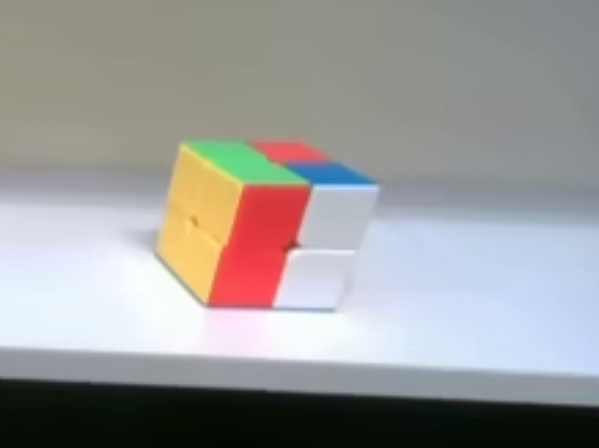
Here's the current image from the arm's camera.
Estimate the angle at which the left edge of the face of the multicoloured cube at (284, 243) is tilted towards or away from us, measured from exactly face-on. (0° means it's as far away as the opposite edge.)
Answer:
28 degrees towards
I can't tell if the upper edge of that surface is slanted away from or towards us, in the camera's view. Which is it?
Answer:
towards
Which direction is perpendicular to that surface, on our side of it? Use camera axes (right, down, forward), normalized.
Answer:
(0.44, 0.38, -0.81)
